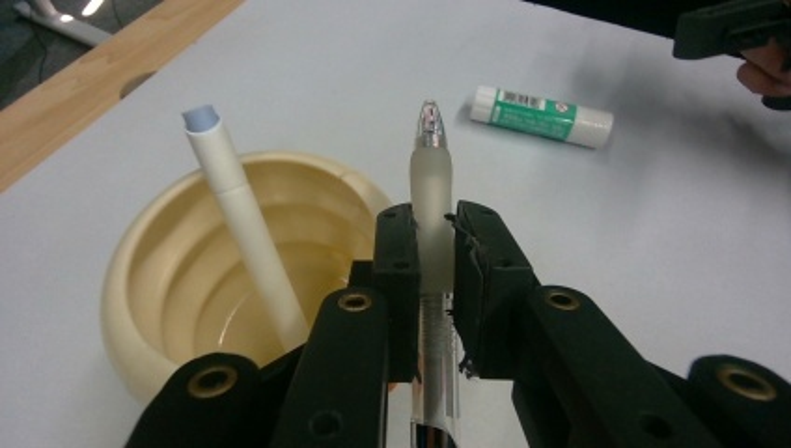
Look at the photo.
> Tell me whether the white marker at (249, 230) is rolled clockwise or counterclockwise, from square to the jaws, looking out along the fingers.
Counterclockwise.
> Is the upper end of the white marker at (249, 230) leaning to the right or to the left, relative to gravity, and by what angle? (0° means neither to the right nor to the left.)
To the right by 4°.
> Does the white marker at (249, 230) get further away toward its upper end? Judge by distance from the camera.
Nope.
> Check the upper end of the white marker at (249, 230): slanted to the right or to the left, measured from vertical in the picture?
To the left.
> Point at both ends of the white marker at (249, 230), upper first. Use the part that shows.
(197, 107) and (298, 345)
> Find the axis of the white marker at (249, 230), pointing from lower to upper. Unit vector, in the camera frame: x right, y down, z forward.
(-0.25, -0.90, -0.37)
